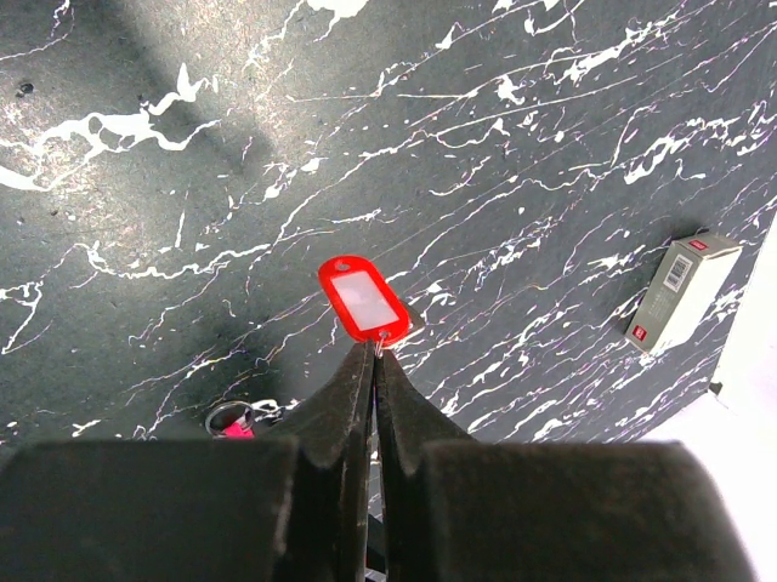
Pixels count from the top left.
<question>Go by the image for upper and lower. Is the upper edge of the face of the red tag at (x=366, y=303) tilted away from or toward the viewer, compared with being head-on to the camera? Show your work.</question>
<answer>Normal (right, down, forward): (-0.08, -0.66, -0.74)
Result: Away.</answer>
